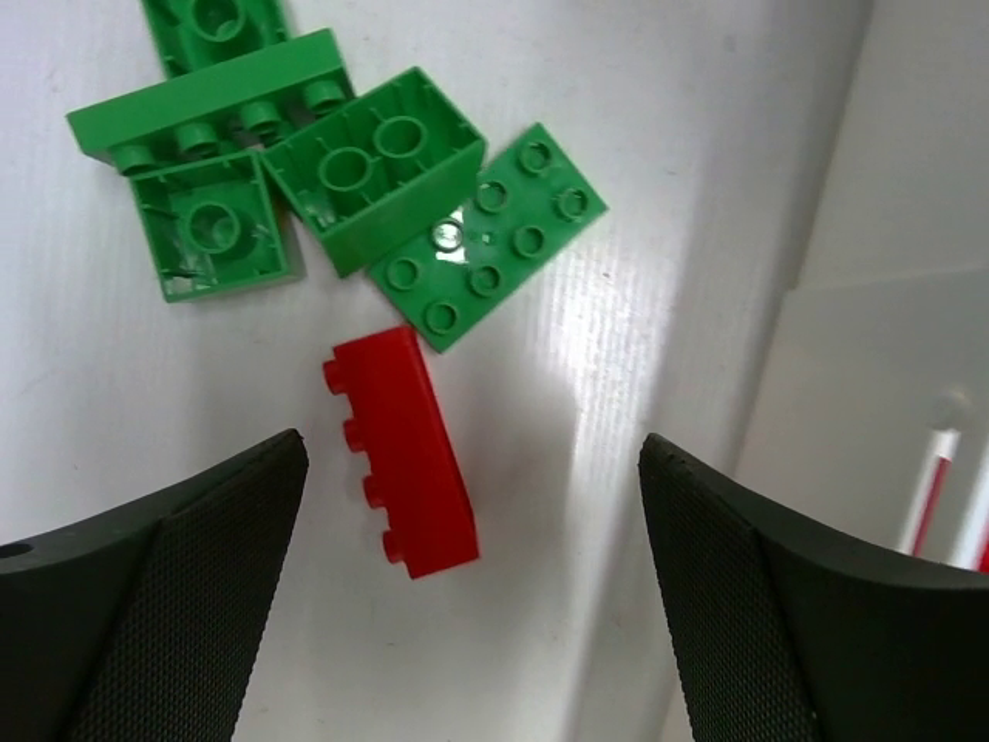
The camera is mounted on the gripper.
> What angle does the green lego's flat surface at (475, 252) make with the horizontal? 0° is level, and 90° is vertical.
1 degree.
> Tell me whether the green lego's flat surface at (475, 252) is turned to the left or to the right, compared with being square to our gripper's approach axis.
Right.
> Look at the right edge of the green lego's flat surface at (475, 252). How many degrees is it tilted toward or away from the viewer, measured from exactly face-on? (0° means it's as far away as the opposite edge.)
4 degrees away.
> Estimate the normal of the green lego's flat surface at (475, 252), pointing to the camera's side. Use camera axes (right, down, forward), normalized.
x=0.11, y=0.12, z=-0.99
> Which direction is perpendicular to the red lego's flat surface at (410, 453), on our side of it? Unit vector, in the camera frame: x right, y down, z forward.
x=0.10, y=0.11, z=-0.99
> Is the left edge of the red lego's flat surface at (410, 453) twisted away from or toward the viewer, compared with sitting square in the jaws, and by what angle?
6 degrees toward.
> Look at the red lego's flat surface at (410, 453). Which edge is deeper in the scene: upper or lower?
Lower.
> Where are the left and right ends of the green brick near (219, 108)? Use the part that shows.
(83, 153) and (344, 67)
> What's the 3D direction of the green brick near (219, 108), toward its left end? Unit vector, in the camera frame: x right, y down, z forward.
x=-0.94, y=0.34, z=-0.06
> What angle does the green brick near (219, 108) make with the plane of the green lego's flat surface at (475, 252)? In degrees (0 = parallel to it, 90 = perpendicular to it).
0 degrees.
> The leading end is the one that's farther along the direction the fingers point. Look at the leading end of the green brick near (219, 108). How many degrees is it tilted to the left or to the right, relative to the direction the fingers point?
72 degrees right.
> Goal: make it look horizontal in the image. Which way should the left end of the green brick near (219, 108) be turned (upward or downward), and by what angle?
Turn it 18 degrees up.
